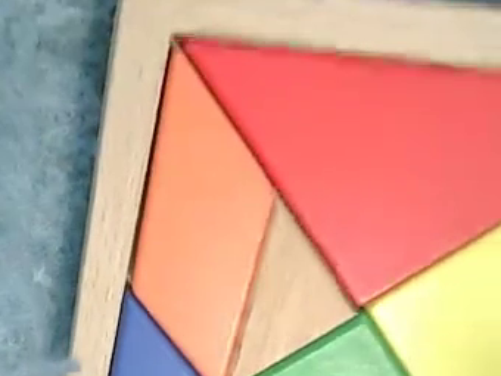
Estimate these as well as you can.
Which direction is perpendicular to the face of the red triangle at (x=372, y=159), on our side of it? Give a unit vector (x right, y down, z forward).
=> (0.22, 0.25, -0.94)
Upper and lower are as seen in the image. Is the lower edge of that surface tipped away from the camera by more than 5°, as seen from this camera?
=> Yes.
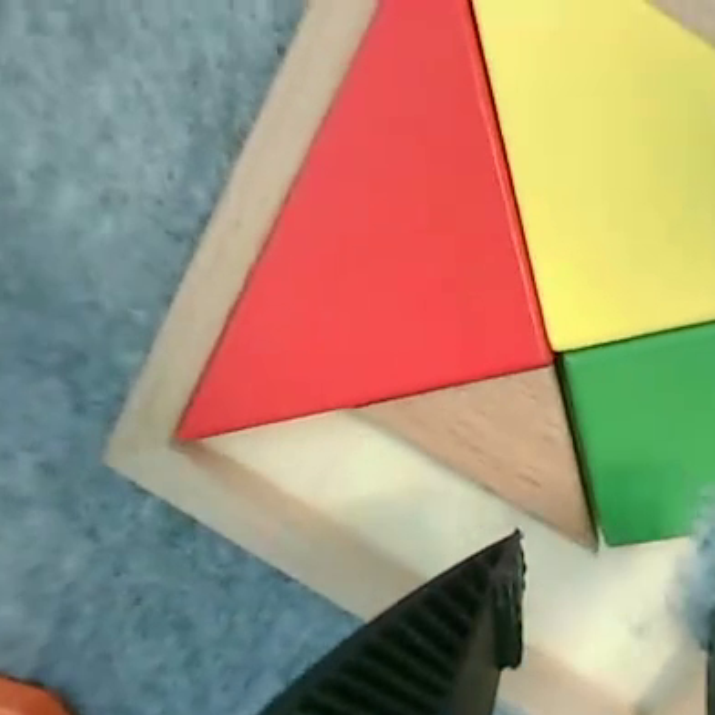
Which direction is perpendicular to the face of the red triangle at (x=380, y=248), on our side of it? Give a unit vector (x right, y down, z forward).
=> (-0.35, 0.21, -0.91)
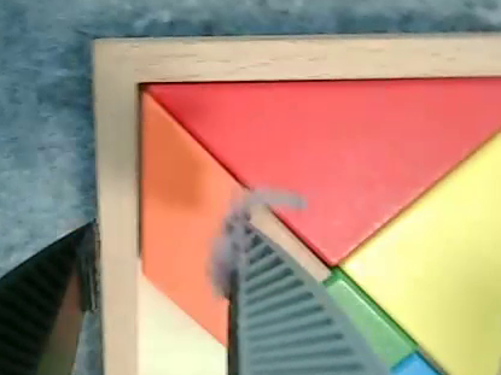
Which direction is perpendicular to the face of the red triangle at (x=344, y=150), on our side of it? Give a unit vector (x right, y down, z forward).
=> (0.21, 0.34, -0.92)
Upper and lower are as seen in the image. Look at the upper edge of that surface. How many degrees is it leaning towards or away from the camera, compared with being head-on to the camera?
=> Towards by 17°.
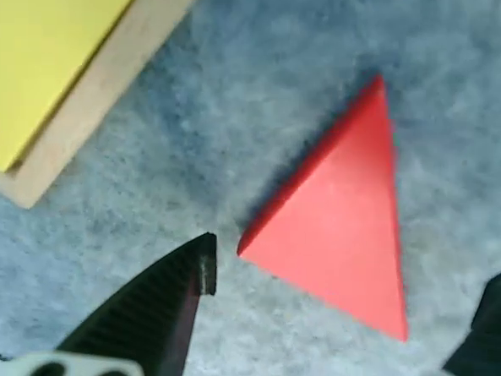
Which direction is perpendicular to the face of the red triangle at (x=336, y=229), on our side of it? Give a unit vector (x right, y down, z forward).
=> (-0.12, 0.61, -0.78)
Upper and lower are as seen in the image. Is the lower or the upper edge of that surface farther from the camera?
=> Lower.
